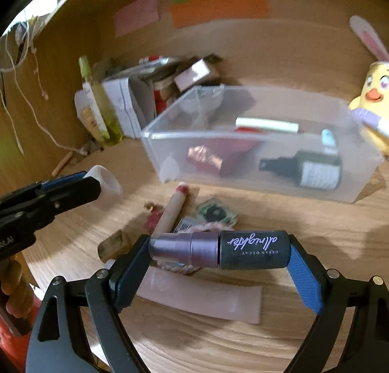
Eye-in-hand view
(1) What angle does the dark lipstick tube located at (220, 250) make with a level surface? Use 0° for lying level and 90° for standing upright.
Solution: 3 degrees
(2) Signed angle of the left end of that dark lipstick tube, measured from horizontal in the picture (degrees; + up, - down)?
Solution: 2
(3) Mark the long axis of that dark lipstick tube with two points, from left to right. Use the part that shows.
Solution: (150, 244) and (290, 250)
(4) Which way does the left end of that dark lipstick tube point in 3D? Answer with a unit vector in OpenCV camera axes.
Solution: [-0.97, -0.01, 0.23]
